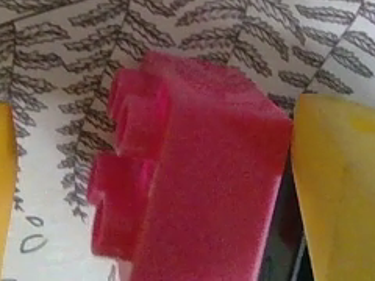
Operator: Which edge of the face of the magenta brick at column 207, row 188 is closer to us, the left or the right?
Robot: the left edge
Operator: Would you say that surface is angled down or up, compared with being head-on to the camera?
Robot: down
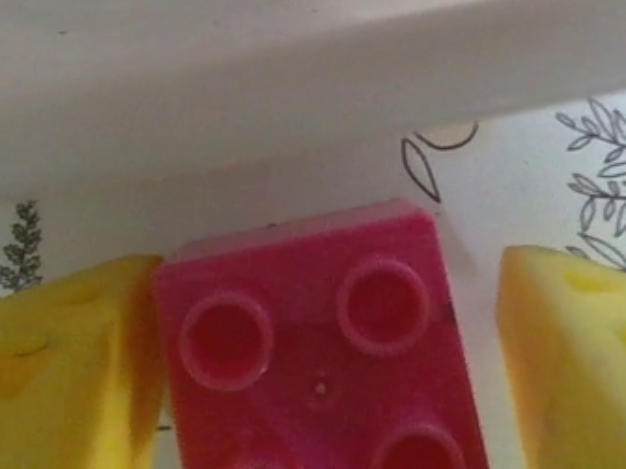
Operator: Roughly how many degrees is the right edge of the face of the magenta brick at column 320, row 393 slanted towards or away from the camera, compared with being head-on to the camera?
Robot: towards the camera by 1°
